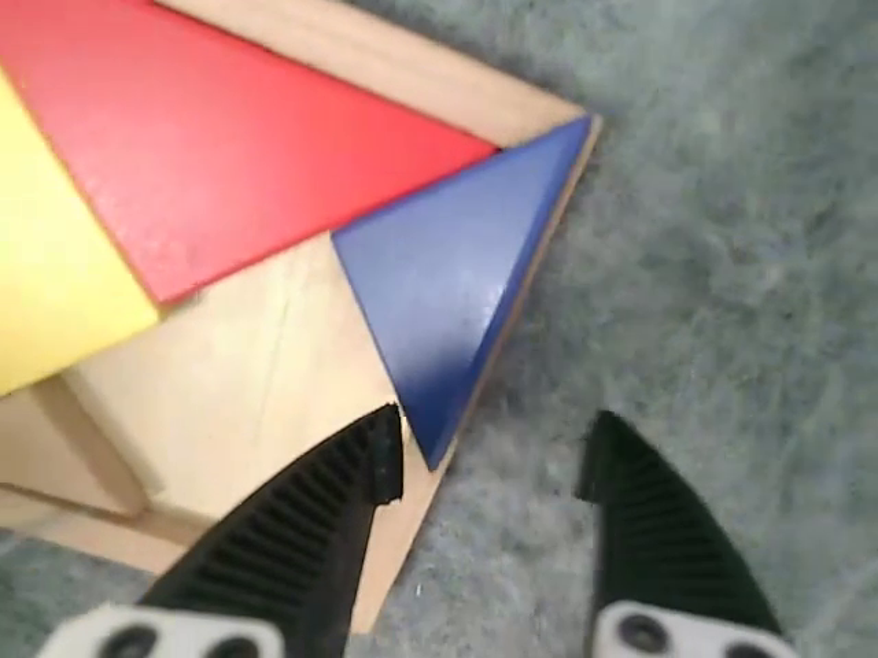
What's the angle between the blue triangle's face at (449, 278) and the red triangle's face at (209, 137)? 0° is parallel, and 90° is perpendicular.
6 degrees
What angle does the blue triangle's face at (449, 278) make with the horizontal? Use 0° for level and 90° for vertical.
6 degrees
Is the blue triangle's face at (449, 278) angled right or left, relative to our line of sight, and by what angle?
5 degrees left
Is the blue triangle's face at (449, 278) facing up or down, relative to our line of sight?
down
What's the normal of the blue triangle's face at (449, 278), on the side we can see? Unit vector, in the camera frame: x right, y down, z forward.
x=-0.10, y=0.34, z=-0.94
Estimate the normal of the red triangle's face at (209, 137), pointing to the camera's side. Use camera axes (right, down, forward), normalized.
x=0.00, y=0.36, z=-0.93
